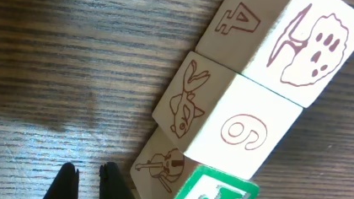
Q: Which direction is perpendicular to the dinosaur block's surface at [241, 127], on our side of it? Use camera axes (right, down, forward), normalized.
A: [0.42, 0.39, -0.82]
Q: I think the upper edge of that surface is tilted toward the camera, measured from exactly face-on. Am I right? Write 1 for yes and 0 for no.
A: 1
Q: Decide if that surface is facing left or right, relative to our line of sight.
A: right
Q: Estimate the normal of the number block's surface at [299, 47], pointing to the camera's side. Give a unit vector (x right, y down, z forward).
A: [0.43, 0.40, -0.81]
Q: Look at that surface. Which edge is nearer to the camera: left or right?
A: the left edge
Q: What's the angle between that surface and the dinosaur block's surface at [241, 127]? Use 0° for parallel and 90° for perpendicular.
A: 1 degree
